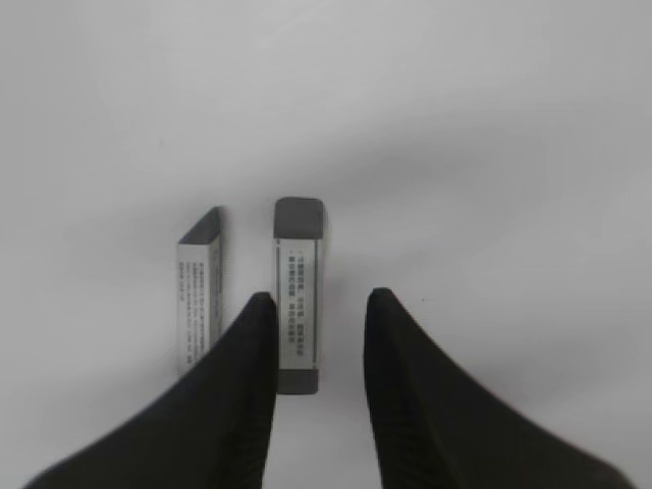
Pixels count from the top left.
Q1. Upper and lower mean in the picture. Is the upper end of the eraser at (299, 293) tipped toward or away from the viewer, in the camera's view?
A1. Toward.

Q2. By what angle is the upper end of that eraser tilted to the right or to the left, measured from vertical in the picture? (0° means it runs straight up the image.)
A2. Left by 1 deg.

